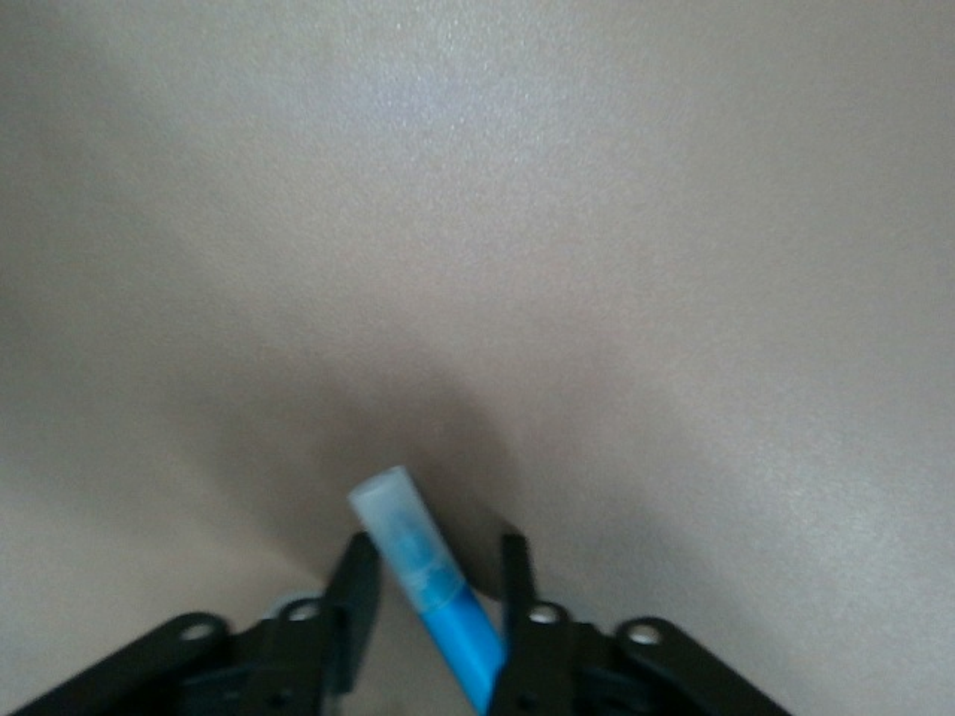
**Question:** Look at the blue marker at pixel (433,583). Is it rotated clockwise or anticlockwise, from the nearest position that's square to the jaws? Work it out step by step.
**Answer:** Ends: upper (372,478); lower (501,700)
Axis, lower to upper (right, down, forward): (-0.50, -0.87, -0.01)
Fingers: (0.00, -0.11, 0.99)
Result: Anticlockwise.

